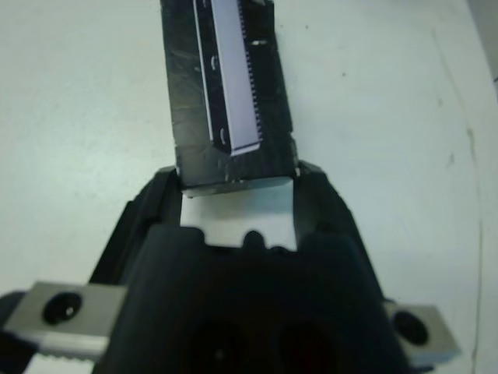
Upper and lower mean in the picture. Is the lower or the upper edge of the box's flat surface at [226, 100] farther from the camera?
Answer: The upper edge.
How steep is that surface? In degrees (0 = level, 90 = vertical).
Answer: 8 degrees.
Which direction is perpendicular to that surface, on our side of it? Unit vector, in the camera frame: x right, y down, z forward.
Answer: x=0.04, y=-0.13, z=-0.99
